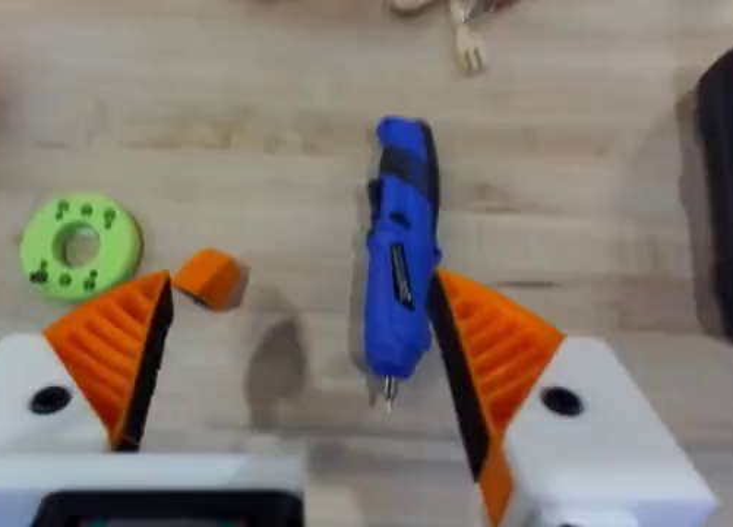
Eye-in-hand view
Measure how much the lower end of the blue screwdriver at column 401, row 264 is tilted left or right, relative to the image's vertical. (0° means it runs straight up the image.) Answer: Left by 4°
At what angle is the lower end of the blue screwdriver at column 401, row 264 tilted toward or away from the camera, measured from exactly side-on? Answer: Toward by 18°
